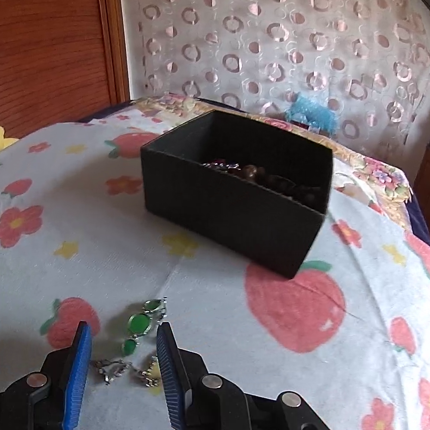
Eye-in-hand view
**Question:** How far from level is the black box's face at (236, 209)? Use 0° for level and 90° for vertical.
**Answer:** 89°

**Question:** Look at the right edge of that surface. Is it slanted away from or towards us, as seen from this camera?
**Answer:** towards

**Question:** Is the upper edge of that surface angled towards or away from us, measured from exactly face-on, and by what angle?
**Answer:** 33° towards

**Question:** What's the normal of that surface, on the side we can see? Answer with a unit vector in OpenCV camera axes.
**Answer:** x=-0.43, y=0.52, z=-0.74

